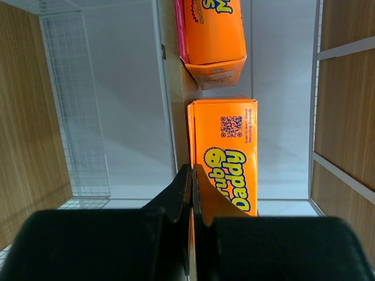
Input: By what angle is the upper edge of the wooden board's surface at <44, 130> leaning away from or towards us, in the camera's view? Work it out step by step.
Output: Normal (right, down, forward): [0.99, -0.02, -0.13]
Result: 3 deg away
